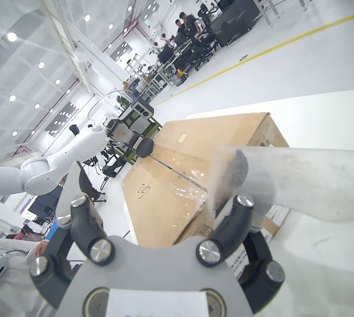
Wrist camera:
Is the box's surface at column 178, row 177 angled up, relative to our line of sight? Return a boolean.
True
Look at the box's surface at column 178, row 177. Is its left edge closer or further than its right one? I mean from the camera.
Further.
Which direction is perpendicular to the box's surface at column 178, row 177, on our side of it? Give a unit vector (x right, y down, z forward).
x=-0.69, y=-0.56, z=-0.47
